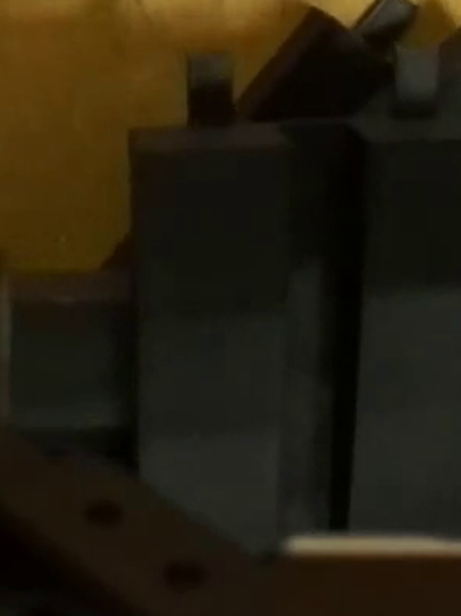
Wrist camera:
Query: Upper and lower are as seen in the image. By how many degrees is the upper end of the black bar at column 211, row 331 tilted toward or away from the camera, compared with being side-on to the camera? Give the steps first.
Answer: Ends: upper column 207, row 127; lower column 214, row 548
Axis, lower to upper (right, down, forward): [0.00, -0.90, -0.44]
Result: Toward the camera by 28 degrees.
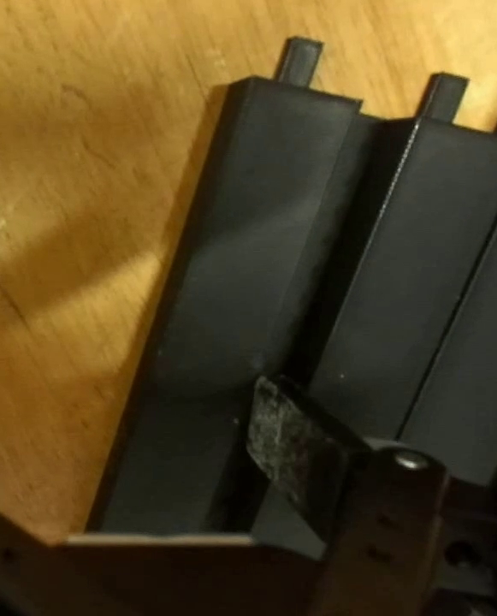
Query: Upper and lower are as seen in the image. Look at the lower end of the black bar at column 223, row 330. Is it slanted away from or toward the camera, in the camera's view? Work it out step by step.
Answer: Ends: lower column 137, row 552; upper column 316, row 88
Axis, upper to lower (right, down, forward): [-0.33, 0.93, 0.15]
Result: Away from the camera.
